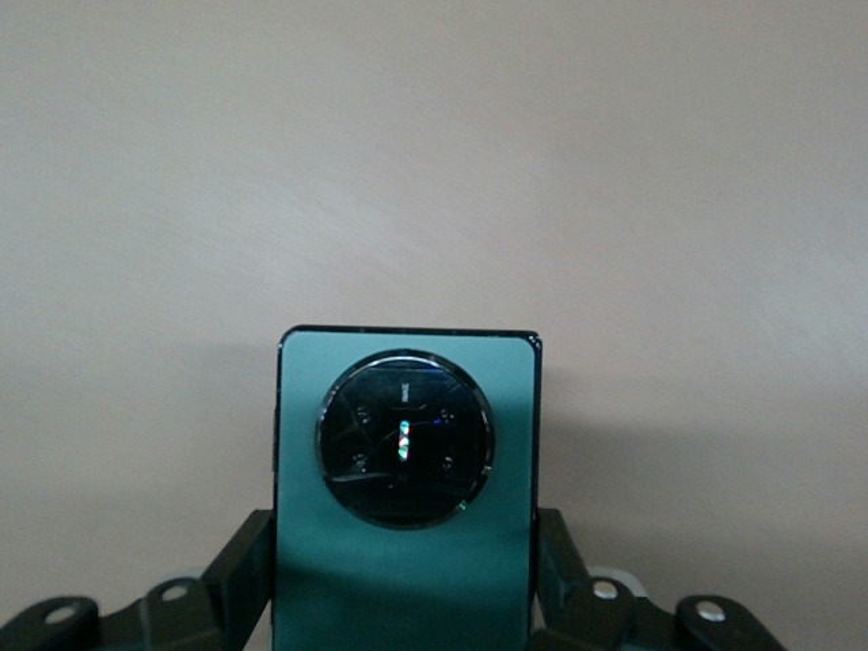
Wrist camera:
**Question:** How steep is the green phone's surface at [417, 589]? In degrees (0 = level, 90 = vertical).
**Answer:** 2 deg.

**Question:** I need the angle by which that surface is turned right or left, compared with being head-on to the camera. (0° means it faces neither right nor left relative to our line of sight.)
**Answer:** Left by 3 deg.

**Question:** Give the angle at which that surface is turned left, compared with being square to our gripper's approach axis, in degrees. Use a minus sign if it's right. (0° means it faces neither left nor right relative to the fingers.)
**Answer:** 0

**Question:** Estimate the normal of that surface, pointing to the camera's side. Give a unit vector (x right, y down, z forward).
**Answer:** x=-0.01, y=-0.05, z=-1.00

